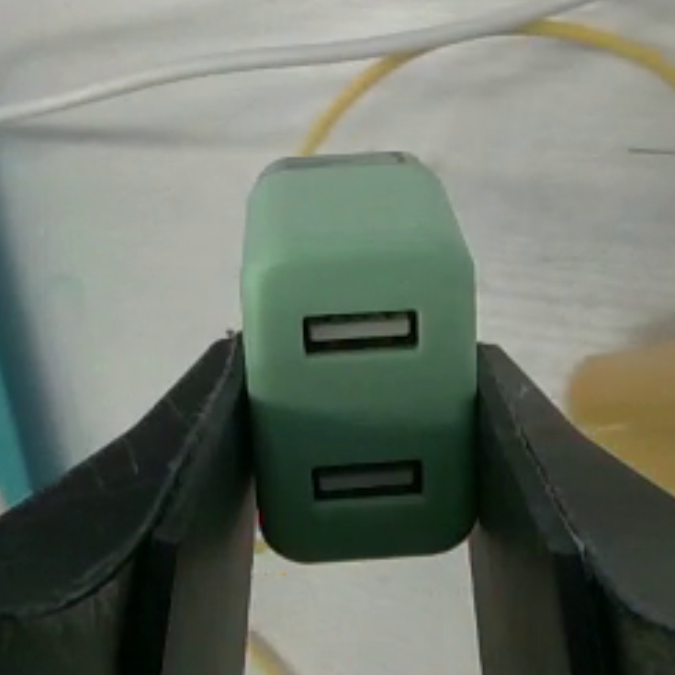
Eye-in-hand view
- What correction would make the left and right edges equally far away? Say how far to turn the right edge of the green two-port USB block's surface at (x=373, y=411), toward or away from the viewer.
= turn it toward the viewer by 3°
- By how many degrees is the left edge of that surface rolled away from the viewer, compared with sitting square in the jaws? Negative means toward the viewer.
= -3
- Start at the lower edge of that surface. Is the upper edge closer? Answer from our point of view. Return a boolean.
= true
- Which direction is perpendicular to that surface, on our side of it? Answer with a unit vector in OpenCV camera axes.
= (0.02, 0.35, -0.94)
